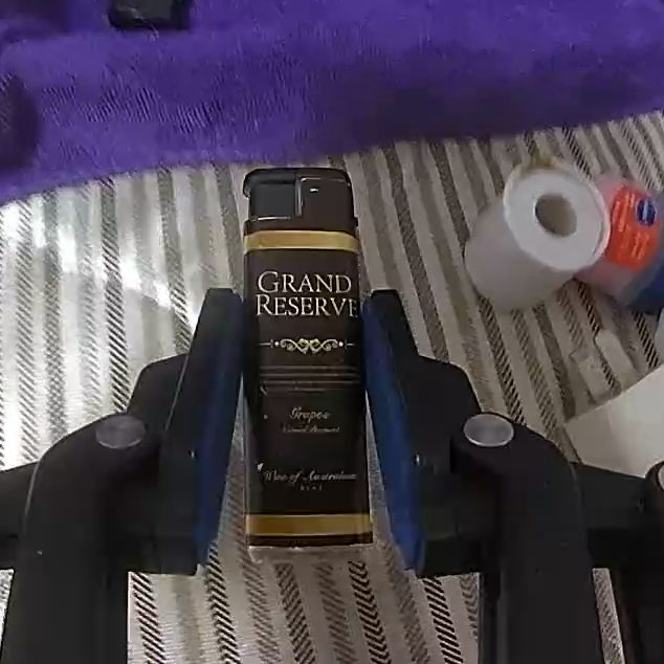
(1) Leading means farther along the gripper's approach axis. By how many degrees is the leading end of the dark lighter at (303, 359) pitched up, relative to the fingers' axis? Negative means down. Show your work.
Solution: Ends: upper (292, 166); lower (315, 550)
Axis, lower to upper (right, down, forward): [-0.07, -0.98, 0.21]
Fingers: [-0.06, -0.53, 0.85]
Result: 46
